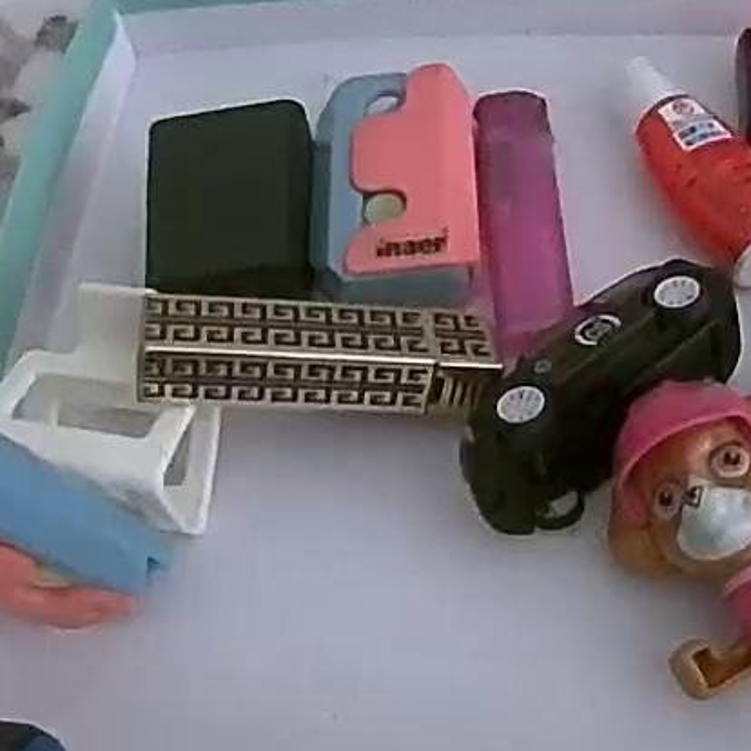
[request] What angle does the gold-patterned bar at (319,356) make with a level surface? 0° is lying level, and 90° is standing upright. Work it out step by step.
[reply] Ends: right (501,372); left (137,341)
Axis, left to right (right, down, forward): x=0.98, y=0.08, z=0.16
Up: x=-0.15, y=-0.51, z=-0.85
Result: 18 deg
